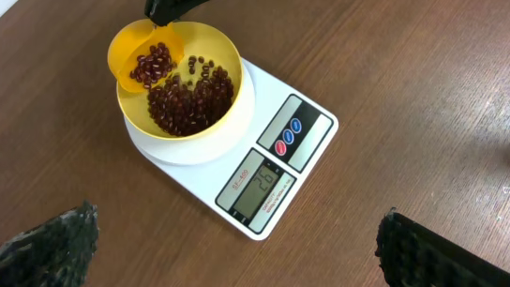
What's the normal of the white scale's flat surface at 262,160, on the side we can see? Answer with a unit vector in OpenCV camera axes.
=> (0.03, -0.19, -0.98)
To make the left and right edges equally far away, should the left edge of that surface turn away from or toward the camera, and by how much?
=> Turn it away from the camera by 3 degrees
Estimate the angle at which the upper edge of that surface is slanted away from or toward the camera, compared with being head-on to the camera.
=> Away from the camera by 8 degrees
